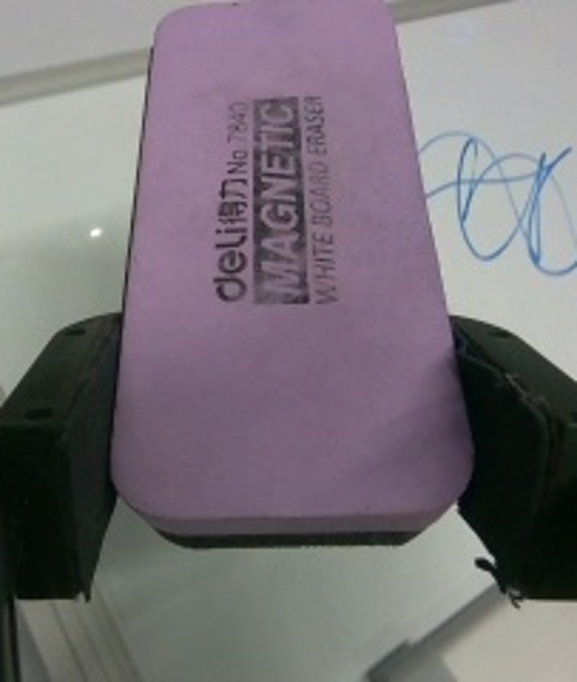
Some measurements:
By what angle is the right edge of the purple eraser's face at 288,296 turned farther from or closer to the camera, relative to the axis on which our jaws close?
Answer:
closer to the camera by 2 degrees
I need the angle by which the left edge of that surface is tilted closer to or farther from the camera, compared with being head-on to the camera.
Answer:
closer to the camera by 4 degrees
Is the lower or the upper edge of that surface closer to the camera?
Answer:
the lower edge
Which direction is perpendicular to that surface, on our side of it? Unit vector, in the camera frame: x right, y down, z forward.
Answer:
[0.06, -0.41, -0.91]
